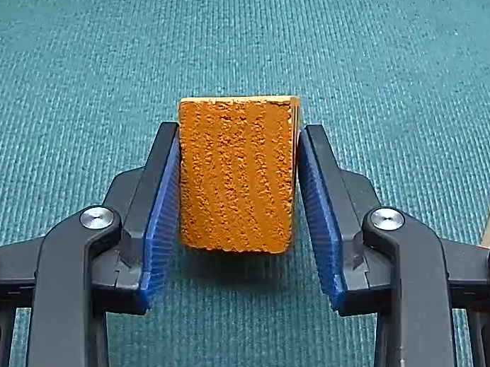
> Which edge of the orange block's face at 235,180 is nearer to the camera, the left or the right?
Right.
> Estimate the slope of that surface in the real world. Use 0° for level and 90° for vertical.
40°.
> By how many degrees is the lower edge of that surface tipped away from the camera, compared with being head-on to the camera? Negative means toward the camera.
16
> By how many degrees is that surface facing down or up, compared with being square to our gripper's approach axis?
Up by 20°.
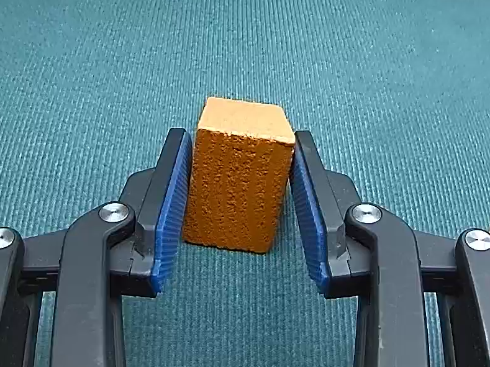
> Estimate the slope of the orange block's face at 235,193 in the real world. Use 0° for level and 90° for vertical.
48°.
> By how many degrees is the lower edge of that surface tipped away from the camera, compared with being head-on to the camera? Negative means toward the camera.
29
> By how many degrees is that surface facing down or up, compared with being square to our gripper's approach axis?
Up by 9°.
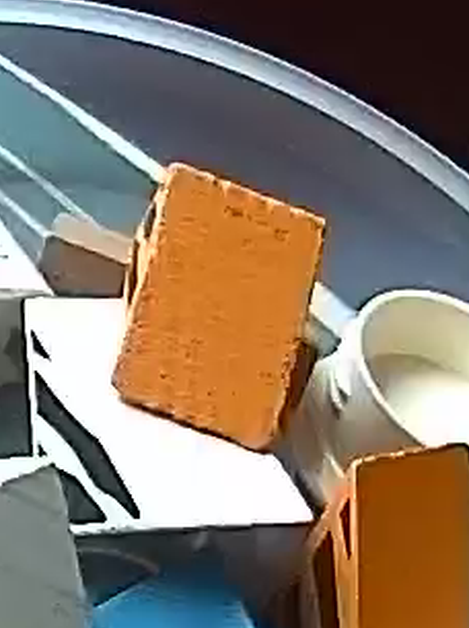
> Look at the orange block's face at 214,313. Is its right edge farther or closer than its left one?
Farther.
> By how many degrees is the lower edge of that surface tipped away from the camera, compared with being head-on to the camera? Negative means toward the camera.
-16
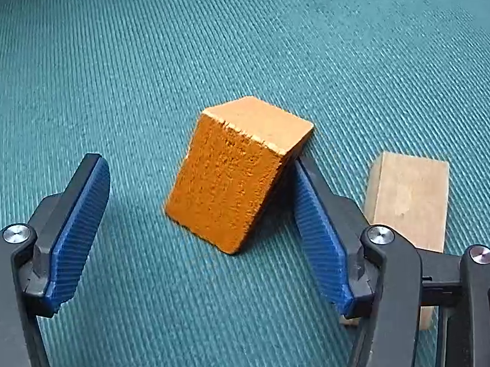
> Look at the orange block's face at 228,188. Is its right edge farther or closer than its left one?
Closer.
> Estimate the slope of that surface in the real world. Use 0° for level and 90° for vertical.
47°.
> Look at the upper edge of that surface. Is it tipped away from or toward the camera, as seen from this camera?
Toward.
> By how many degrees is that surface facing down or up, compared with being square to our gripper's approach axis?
Up by 11°.
